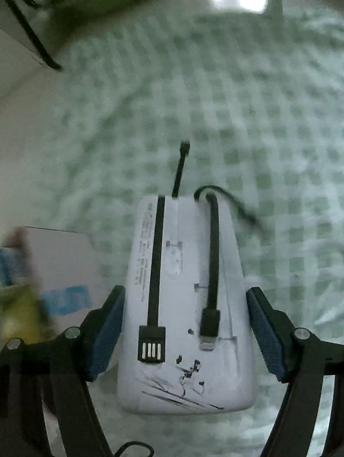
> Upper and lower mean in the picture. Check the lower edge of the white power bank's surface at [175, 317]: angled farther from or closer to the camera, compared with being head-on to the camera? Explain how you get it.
Normal (right, down, forward): (-0.10, -0.64, -0.76)
Result: Closer to the camera.
